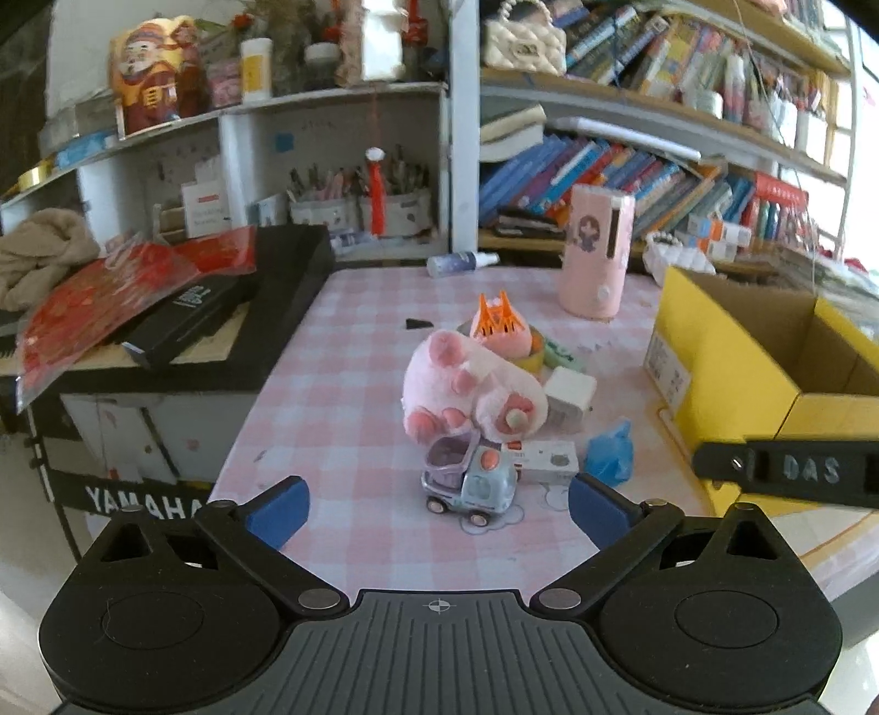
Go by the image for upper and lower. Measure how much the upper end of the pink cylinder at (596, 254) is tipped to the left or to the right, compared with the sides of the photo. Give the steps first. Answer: Ends: upper (605, 188); lower (584, 319)
Result: 9 degrees right
